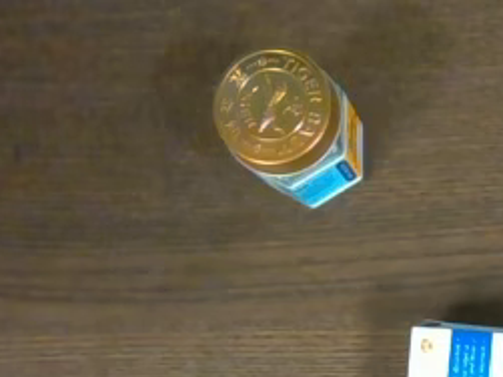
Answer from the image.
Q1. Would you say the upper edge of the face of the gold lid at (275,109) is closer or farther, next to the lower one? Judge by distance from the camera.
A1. farther

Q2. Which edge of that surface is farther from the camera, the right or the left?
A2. left

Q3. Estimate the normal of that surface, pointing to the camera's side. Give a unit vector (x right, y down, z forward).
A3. [-0.32, -0.19, -0.93]

